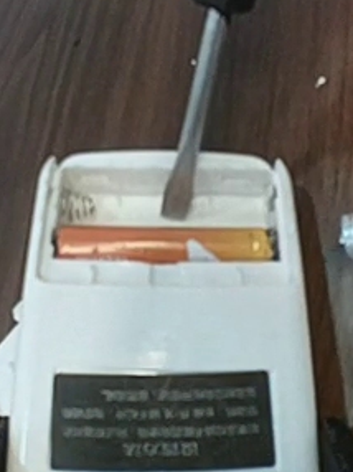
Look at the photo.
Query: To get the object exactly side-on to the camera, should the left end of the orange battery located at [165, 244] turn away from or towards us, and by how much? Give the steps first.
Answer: Ends: left [56, 243]; right [274, 242]
Axis, right to left (right, down, forward): [-1.00, 0.00, -0.05]
Result: turn it 2 degrees away from us
